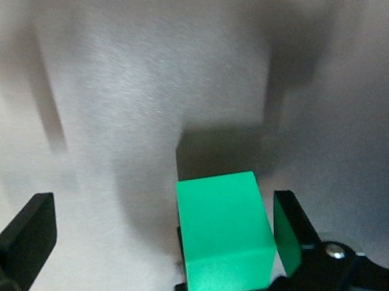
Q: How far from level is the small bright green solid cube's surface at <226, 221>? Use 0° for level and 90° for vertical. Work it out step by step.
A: Normal (right, down, forward): x=-0.03, y=-0.67, z=-0.74
Up: x=0.11, y=0.67, z=-0.73
Result: 85°
